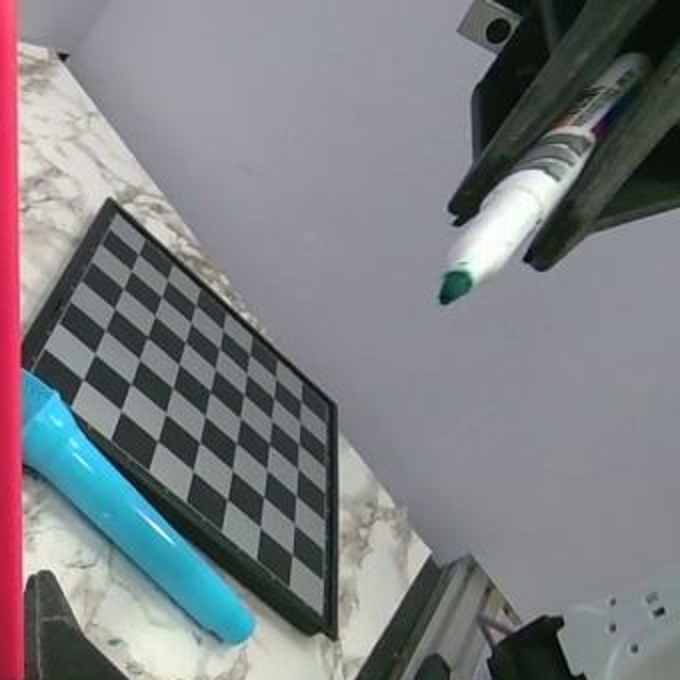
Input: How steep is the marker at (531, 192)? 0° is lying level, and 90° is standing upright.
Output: 20 degrees.
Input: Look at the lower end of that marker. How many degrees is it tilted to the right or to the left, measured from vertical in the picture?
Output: Left by 38 degrees.
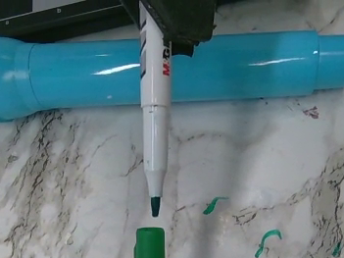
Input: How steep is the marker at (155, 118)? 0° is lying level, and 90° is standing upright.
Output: 22 degrees.
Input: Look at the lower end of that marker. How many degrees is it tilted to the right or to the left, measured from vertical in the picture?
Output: Right by 1 degree.
